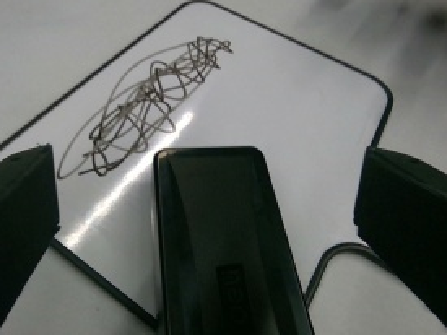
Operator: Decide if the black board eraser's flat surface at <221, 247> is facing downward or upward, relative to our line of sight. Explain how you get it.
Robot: Normal (right, down, forward): (0.18, -0.53, -0.83)
Result: Upward
